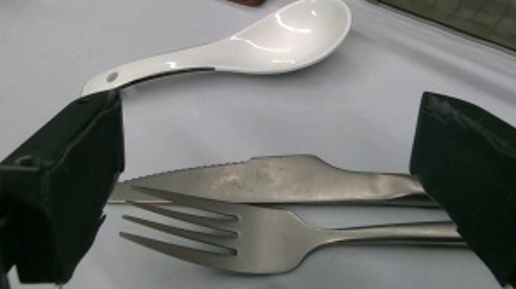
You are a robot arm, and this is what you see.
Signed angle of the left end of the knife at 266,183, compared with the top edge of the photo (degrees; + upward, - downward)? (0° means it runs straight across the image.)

2

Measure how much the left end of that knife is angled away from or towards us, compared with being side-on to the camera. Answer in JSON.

{"direction": "away", "degrees": 6}

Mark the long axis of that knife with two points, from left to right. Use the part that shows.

111,178 and 433,188

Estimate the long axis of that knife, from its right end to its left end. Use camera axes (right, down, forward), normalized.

[-0.99, -0.01, 0.11]

